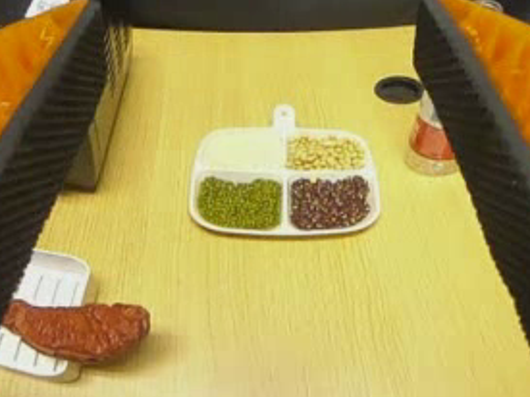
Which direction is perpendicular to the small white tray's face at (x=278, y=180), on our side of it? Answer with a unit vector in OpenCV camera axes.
[0.01, -0.54, -0.84]
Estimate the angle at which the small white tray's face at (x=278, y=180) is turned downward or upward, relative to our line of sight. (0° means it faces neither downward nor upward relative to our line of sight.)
upward by 35 degrees
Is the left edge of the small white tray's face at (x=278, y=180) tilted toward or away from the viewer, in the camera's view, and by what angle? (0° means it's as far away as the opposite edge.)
toward the viewer by 2 degrees
